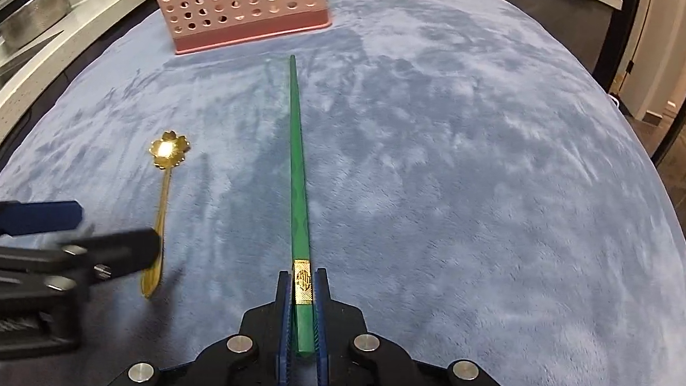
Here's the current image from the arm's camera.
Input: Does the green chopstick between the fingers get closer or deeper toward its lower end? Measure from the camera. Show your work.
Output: Ends: lower (305,357); upper (293,55)
Axis, upper to lower (right, down, forward): x=0.12, y=0.72, z=-0.68
Result: Closer.
